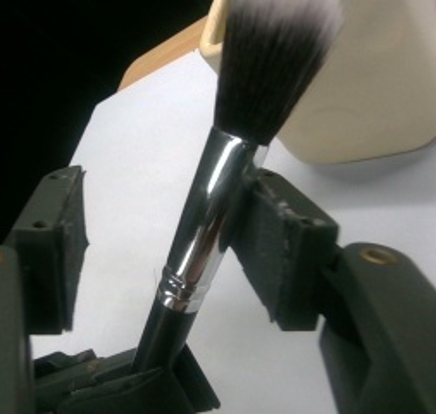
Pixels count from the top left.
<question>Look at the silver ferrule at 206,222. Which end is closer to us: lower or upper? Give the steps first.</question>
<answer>Ends: lower 179,311; upper 233,132
Axis, upper to lower (right, down, forward): x=-0.28, y=0.93, z=0.24
Result: The upper end</answer>
